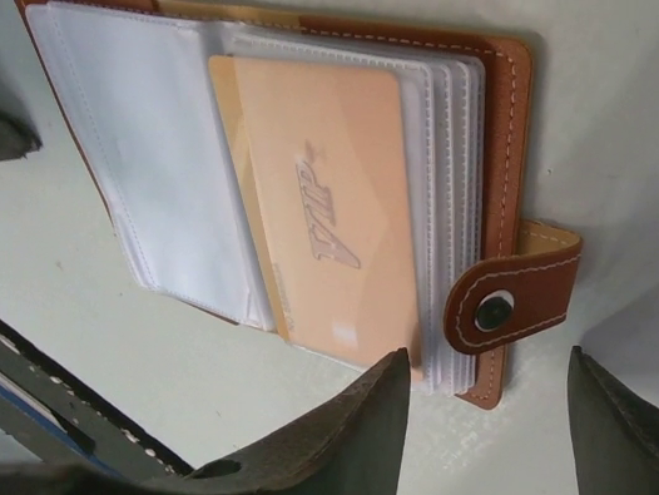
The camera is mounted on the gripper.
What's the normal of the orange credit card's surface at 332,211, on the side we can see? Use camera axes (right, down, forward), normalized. x=-0.60, y=0.43, z=-0.67
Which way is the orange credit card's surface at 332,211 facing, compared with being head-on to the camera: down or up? Down.
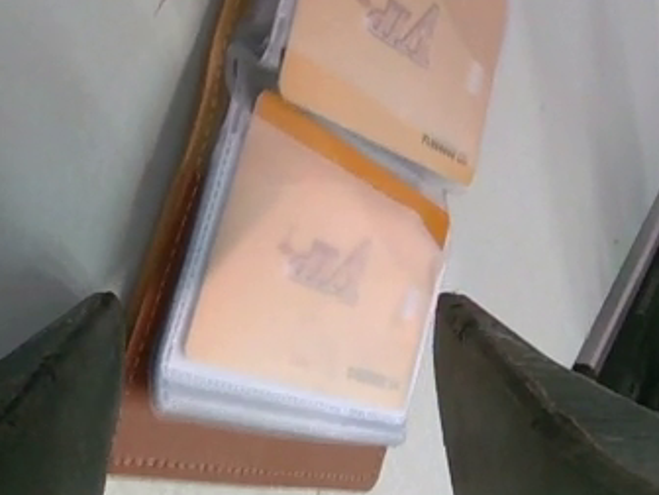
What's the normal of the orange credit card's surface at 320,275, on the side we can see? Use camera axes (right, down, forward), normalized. x=0.76, y=0.16, z=-0.62
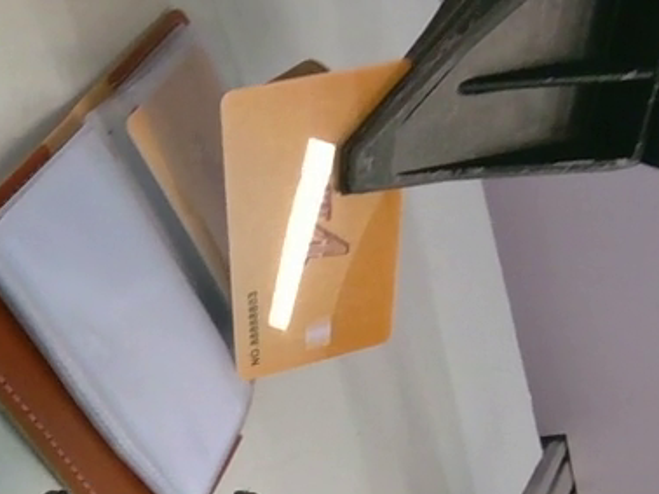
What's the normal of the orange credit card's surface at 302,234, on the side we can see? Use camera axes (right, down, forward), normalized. x=0.48, y=0.35, z=-0.80
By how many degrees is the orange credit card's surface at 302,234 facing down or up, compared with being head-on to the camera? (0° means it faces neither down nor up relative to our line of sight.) Down by 22 degrees.
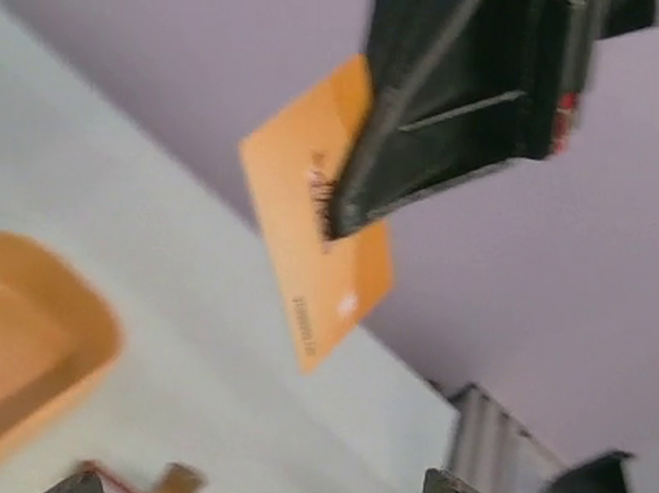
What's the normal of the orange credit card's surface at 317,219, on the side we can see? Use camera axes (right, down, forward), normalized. x=0.80, y=0.20, z=-0.57
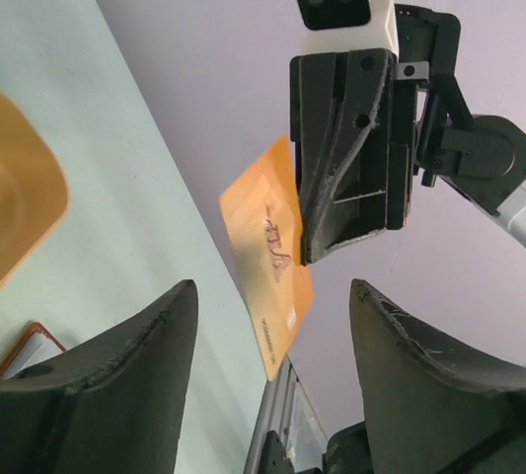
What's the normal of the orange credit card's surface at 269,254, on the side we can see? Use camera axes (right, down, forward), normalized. x=0.86, y=0.05, z=-0.51
